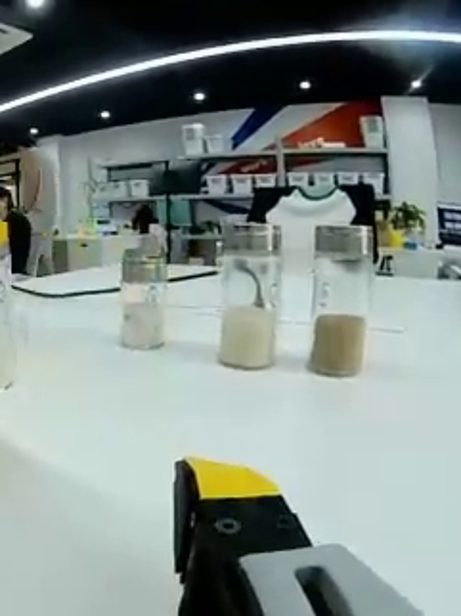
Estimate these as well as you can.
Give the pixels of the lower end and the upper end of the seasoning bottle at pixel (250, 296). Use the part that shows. (243, 367) and (252, 224)
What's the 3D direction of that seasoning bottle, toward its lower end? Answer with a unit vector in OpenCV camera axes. (-0.06, 0.98, 0.19)
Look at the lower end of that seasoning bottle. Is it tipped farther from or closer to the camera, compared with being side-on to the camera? Farther from the camera.
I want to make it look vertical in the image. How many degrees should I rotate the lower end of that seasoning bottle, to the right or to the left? Turn it to the right by 3 degrees.
